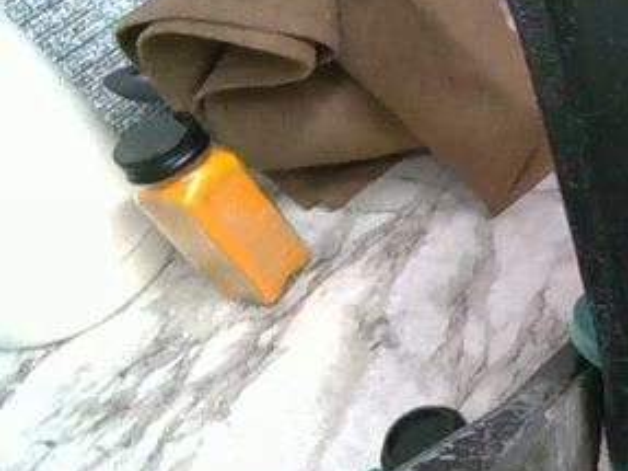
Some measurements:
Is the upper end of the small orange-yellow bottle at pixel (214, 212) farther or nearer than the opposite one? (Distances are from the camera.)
nearer
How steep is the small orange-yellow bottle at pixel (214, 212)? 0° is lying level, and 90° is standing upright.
87°
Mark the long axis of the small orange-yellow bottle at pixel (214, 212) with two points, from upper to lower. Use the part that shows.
(139, 123) and (283, 294)
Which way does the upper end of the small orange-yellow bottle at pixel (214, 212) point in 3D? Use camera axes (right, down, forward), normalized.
x=-0.50, y=-0.71, z=-0.49
